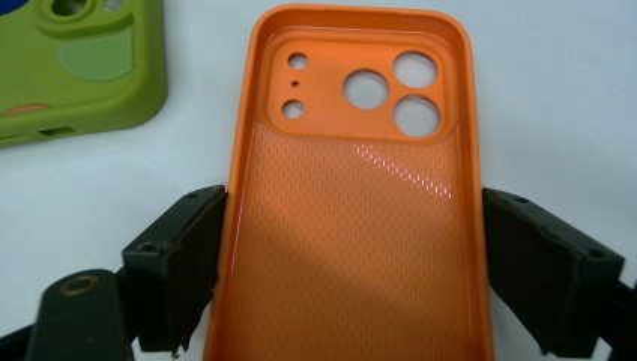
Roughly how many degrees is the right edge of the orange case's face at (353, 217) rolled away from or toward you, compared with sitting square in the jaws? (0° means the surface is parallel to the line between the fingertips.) 1° toward
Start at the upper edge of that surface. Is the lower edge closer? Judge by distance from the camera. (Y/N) Y
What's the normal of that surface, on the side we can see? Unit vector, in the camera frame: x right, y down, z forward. (0.00, -0.31, -0.95)
